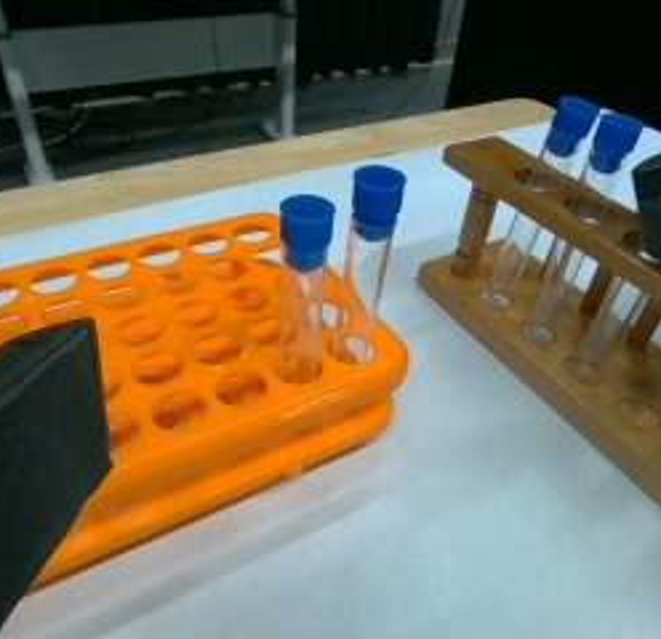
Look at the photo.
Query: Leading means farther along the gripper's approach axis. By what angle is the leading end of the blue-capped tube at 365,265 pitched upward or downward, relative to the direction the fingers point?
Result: downward by 66°
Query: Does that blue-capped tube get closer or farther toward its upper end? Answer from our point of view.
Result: closer
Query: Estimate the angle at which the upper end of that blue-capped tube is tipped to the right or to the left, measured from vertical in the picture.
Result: to the right by 10°
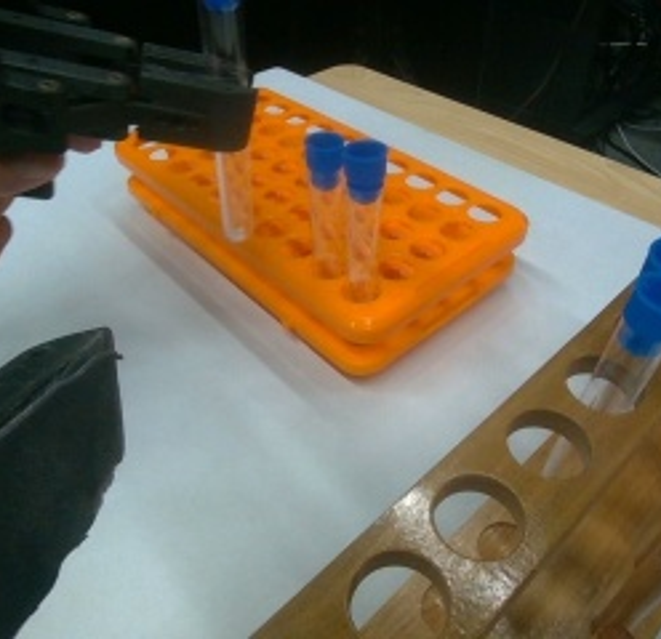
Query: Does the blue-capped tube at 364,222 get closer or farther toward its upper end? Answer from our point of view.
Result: closer
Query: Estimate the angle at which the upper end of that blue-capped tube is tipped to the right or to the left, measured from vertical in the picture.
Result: to the right by 2°
